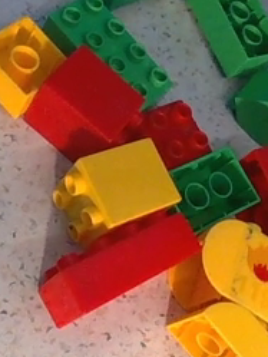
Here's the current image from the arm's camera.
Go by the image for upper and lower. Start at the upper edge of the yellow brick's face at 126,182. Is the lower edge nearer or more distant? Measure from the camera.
Nearer
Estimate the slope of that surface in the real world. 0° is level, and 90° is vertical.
0 degrees
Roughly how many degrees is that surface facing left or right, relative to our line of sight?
27 degrees right
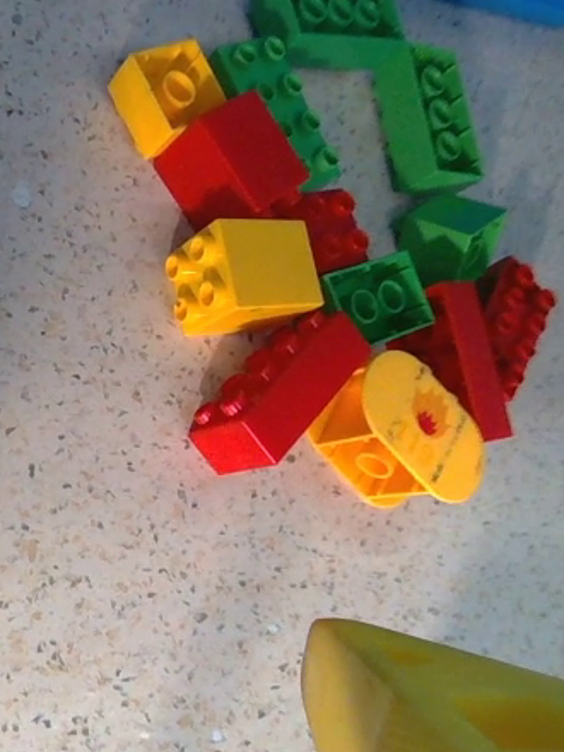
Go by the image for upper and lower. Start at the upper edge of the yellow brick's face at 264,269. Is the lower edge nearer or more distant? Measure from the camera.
Nearer
